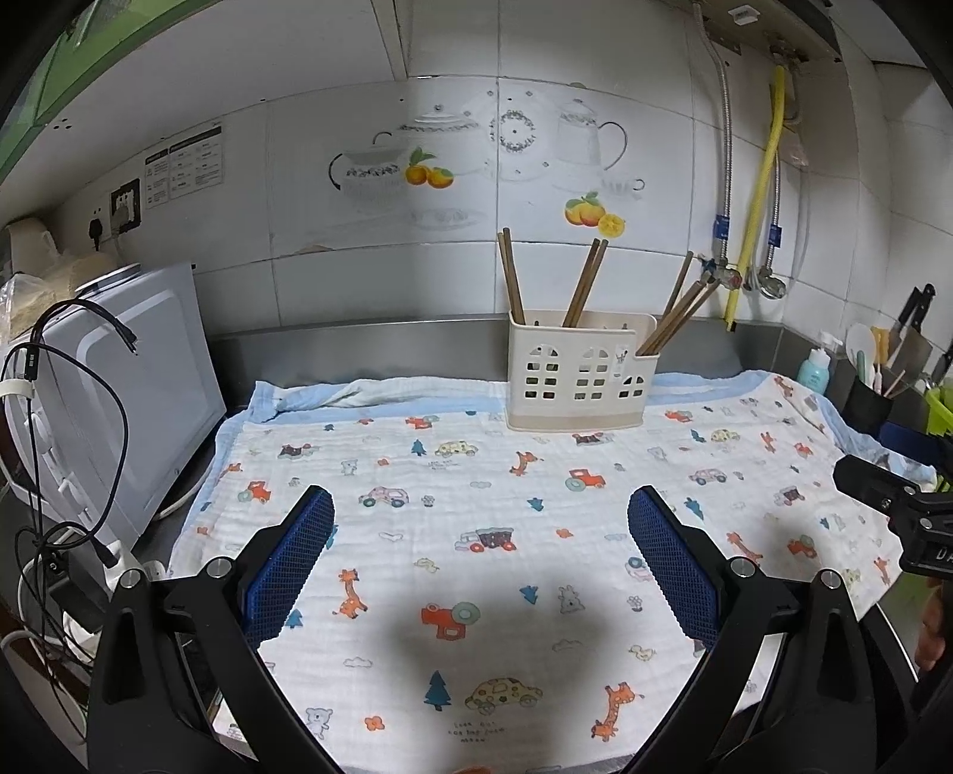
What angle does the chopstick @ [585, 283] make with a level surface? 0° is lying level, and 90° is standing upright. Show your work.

Ends: upper [601, 238]; lower [568, 328]
Axis, lower to upper (right, down, forward): x=0.24, y=-0.81, z=-0.54
Up: x=0.00, y=-0.88, z=-0.48
Result: 76 degrees

